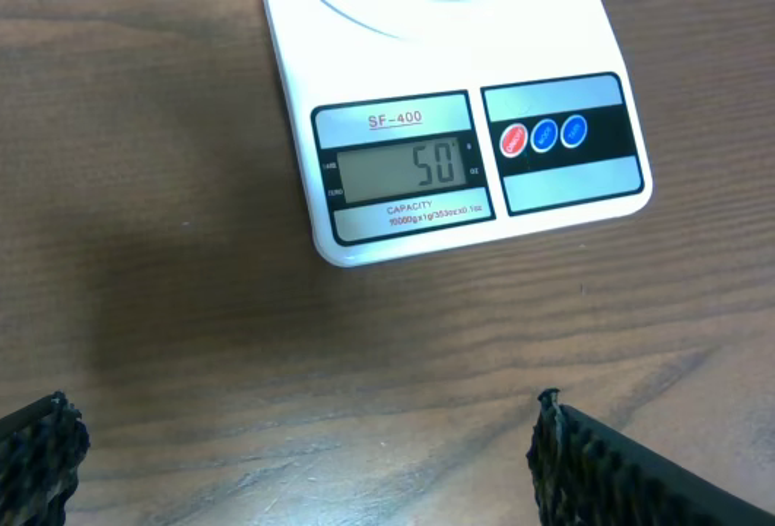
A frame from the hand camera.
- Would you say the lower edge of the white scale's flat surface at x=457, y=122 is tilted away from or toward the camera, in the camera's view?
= toward
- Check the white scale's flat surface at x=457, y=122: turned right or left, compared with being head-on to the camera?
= right
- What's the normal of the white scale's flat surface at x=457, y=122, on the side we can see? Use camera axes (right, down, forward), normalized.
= x=0.30, y=-0.12, z=-0.95
